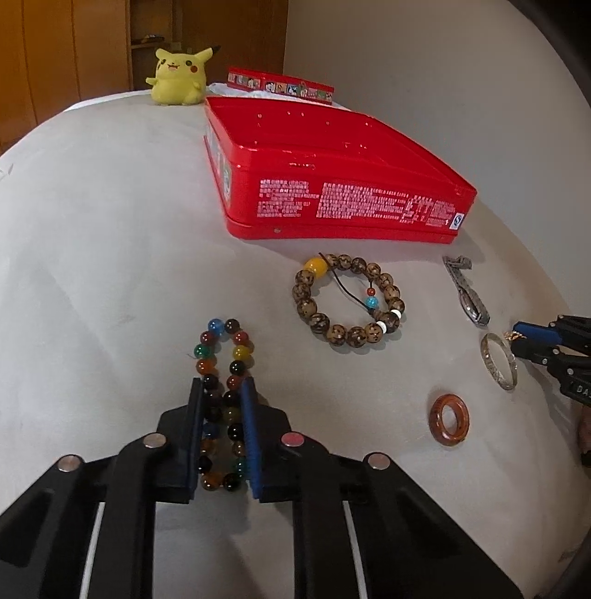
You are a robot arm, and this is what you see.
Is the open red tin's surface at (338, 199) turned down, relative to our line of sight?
yes

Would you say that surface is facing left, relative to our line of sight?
no

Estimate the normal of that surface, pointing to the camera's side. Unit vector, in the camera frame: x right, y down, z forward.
x=0.29, y=0.74, z=-0.60

